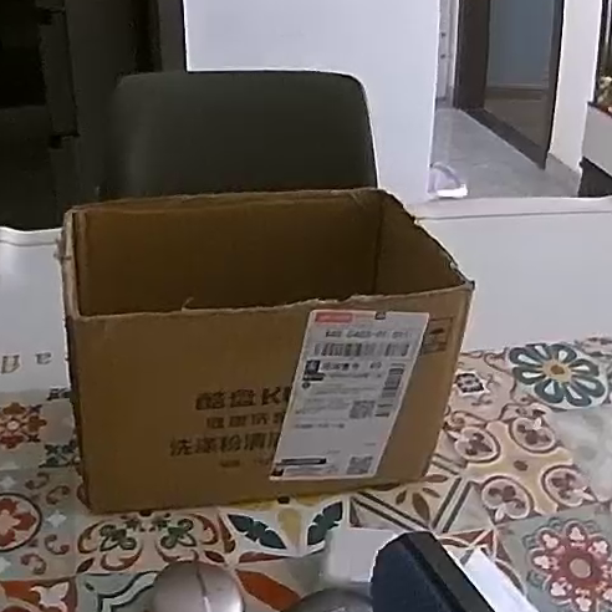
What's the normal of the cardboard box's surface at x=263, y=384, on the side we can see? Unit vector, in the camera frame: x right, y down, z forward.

x=0.24, y=0.53, z=-0.81

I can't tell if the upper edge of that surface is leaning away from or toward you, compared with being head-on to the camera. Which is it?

toward me

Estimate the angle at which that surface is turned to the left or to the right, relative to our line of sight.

to the right by 13°

